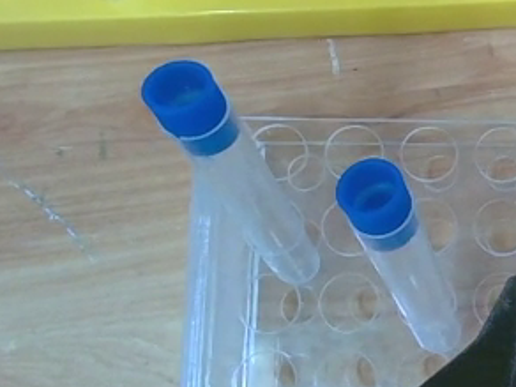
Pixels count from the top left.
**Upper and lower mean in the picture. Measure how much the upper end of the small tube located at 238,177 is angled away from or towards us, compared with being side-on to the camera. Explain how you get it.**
Ends: upper 161,66; lower 310,280
Axis, lower to upper (right, down, forward): x=-0.30, y=-0.48, z=-0.83
Result: towards by 56°

